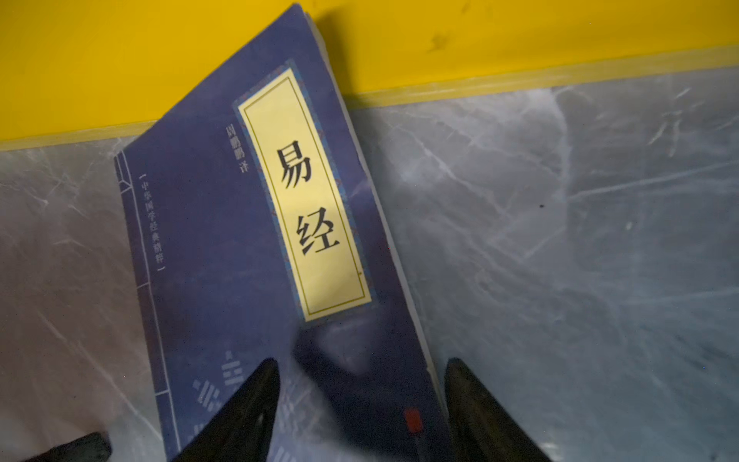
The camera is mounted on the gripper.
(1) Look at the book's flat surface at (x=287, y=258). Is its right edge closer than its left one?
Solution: Yes
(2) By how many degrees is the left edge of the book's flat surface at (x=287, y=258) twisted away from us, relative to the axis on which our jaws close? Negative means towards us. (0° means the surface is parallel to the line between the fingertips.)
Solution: 19
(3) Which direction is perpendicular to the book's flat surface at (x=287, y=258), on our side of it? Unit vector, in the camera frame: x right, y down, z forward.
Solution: x=-0.28, y=0.03, z=-0.96
